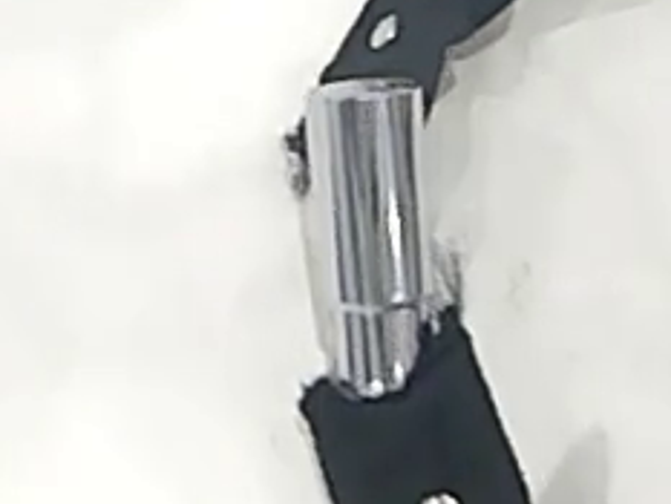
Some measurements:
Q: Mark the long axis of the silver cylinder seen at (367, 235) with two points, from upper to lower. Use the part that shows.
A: (355, 79) and (379, 395)
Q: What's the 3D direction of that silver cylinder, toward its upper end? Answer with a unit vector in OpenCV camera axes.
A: [-0.07, -0.99, -0.09]
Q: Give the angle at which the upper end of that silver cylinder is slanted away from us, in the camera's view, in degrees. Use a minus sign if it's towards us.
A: -4
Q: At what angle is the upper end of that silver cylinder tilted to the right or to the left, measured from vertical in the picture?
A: 4° left
